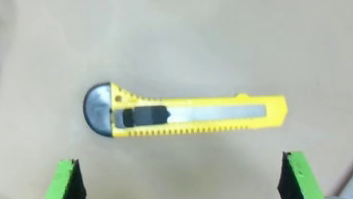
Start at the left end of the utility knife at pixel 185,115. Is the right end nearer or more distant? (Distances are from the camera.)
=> more distant
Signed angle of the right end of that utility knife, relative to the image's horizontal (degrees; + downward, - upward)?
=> -1
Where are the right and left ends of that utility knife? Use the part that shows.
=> 287,112 and 83,115
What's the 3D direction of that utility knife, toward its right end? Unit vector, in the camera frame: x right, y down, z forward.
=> [0.97, 0.00, 0.26]
